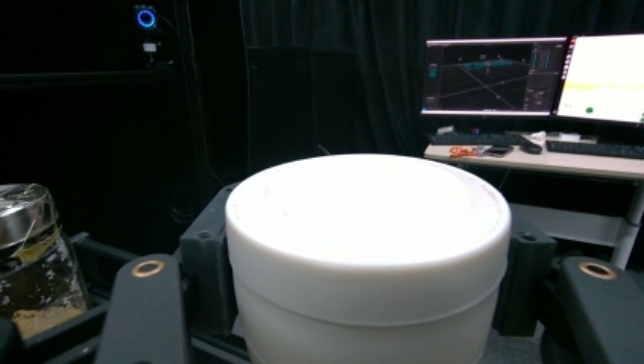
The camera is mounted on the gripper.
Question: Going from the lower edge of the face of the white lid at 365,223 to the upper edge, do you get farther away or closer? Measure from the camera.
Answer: Farther away.

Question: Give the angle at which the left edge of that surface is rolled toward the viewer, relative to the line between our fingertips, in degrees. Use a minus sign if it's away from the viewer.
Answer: -2

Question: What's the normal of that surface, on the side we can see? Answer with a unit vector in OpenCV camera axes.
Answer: x=-0.02, y=-0.91, z=-0.40

